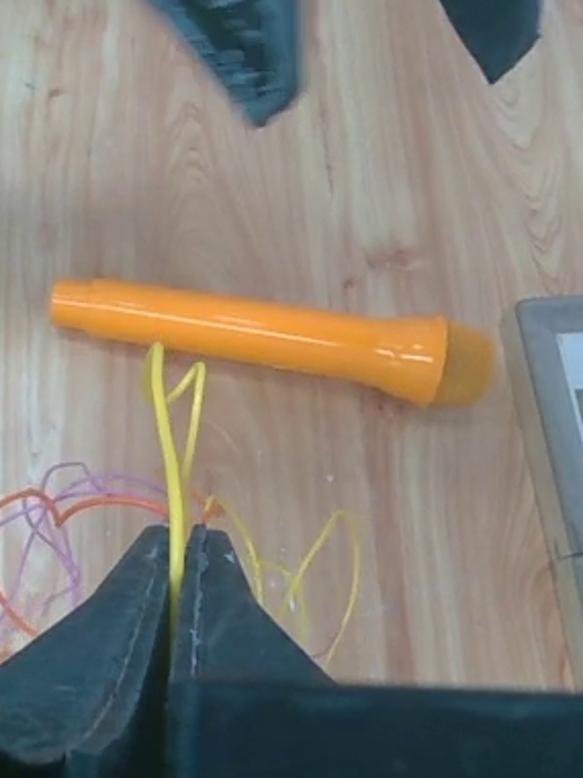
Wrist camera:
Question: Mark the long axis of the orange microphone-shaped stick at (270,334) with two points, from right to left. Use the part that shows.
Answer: (493,372) and (51,297)

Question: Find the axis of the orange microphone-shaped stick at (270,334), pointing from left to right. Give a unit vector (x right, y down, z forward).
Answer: (0.98, 0.17, 0.06)

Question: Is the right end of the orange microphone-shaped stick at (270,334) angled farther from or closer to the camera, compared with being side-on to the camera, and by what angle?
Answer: farther by 2°

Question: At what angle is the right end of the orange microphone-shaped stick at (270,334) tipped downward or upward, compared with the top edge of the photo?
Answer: down by 10°

